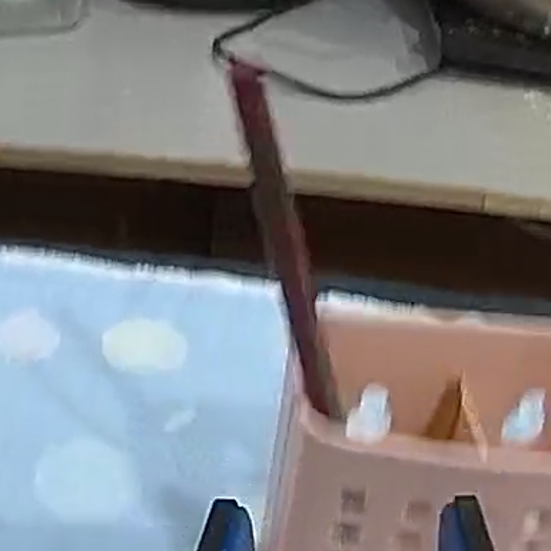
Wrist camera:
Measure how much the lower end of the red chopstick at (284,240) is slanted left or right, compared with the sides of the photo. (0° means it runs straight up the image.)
14° right
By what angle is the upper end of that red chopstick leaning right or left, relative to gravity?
19° left
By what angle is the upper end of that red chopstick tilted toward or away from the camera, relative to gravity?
2° away
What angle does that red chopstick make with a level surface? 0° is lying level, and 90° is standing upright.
71°
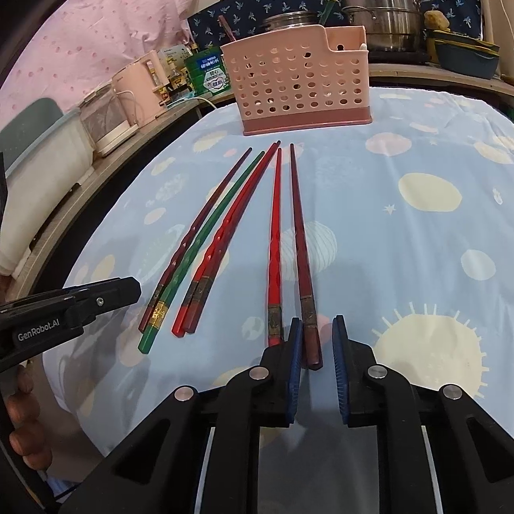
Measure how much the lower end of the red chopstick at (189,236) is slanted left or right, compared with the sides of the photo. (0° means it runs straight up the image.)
31° left
